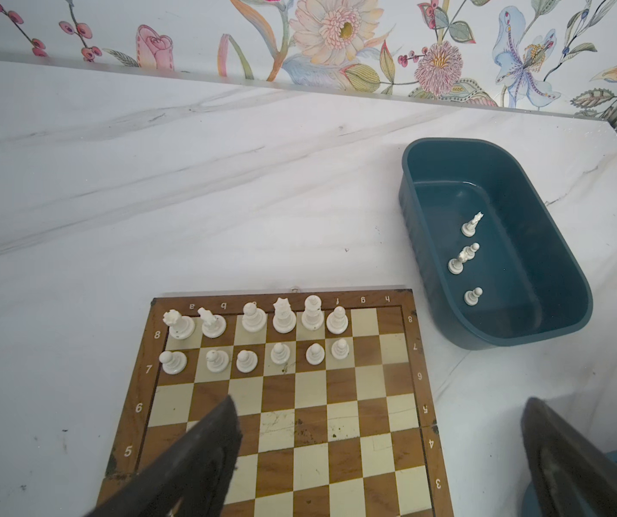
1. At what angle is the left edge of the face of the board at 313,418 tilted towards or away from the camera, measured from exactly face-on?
1° towards.
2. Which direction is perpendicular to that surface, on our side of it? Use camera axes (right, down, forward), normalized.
[0.00, -0.50, -0.87]
